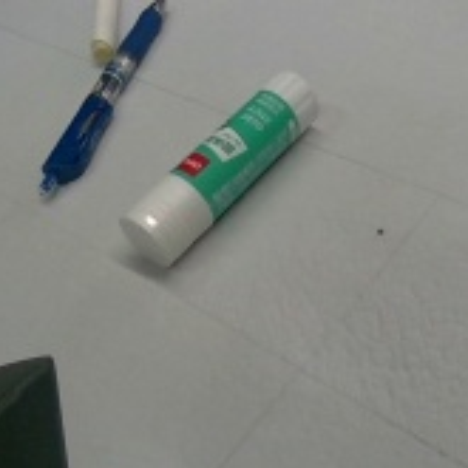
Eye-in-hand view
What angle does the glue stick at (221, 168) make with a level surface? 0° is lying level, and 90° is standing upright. 1 degree
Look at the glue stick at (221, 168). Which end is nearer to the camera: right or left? The left end
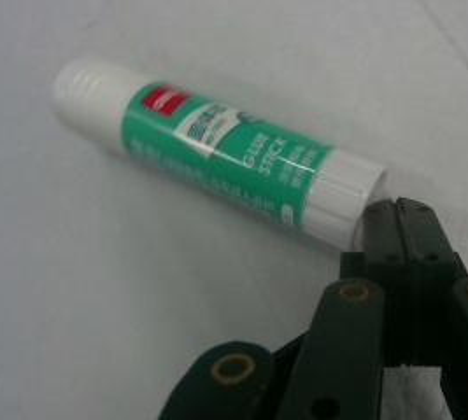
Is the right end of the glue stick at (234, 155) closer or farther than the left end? Closer
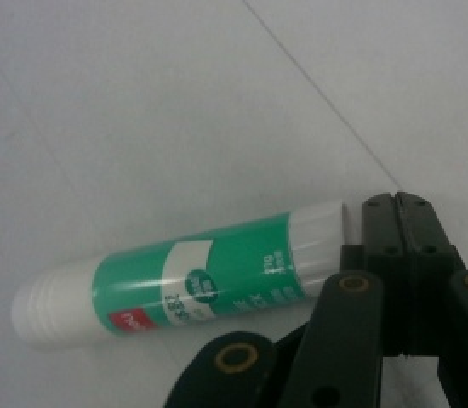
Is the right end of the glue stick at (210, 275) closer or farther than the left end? Closer
